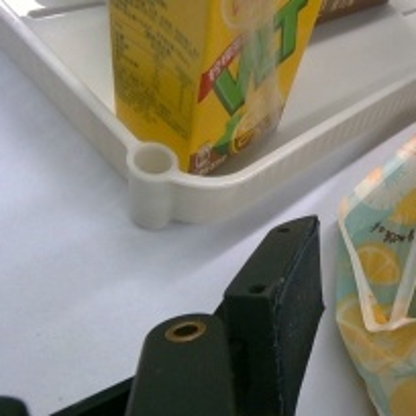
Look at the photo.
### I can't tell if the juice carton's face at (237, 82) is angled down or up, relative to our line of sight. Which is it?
Down

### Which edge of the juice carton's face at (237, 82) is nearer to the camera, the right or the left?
Left

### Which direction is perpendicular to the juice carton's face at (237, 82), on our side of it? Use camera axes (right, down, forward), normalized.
[0.70, 0.64, -0.34]

